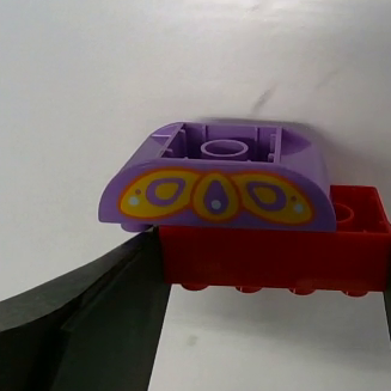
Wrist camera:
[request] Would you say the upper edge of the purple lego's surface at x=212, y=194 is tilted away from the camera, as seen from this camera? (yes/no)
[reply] no
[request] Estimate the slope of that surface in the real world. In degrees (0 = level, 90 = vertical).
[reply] 7°
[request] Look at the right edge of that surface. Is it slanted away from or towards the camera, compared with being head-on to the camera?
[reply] towards
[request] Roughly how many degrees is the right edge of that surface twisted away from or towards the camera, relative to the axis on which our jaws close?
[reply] 0°
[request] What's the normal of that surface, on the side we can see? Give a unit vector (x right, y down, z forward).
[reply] (-0.20, 0.42, -0.89)
